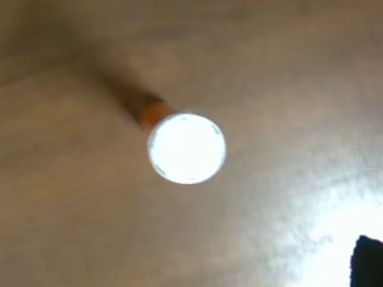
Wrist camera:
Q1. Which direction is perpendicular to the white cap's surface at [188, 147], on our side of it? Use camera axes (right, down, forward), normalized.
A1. (0.16, 0.16, -0.97)

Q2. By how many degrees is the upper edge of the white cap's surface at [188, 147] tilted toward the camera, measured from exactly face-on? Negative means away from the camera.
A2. 10

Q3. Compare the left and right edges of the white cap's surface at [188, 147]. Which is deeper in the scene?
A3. the right edge

